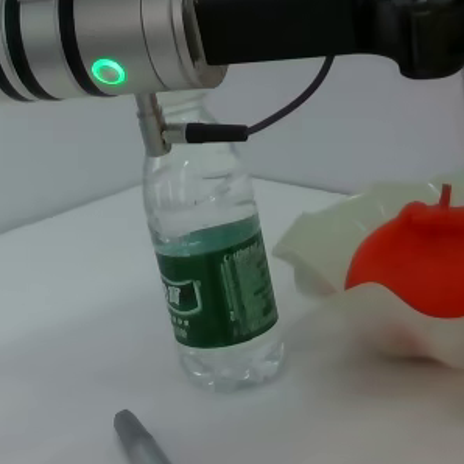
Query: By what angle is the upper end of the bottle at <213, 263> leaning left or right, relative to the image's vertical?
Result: 11 degrees left
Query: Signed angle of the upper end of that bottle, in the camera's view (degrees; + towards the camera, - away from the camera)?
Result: 17
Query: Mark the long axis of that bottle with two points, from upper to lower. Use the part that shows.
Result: <190, 142> and <237, 389>
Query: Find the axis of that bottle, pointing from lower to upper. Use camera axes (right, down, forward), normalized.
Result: (-0.17, -0.95, -0.25)
